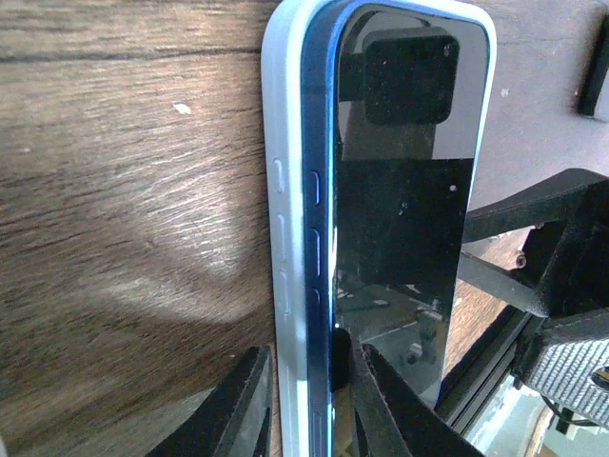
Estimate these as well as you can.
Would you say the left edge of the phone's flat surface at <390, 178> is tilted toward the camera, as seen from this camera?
Yes.
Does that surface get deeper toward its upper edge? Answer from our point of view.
No.
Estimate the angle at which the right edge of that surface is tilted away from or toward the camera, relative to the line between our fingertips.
Away from the camera by 39°.
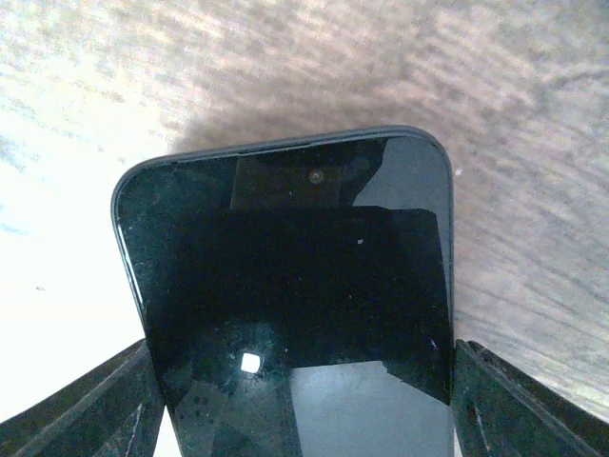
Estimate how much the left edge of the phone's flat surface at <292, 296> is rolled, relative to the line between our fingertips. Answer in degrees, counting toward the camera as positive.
2
